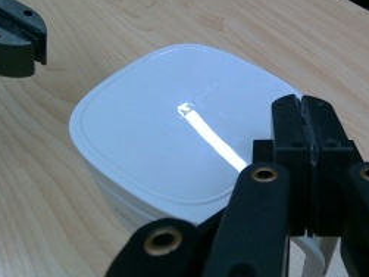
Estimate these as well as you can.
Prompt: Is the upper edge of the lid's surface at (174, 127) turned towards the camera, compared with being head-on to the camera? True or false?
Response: False

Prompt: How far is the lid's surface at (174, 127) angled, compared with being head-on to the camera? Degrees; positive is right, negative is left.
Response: -7

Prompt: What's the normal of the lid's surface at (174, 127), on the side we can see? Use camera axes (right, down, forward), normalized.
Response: x=-0.08, y=-0.58, z=-0.81

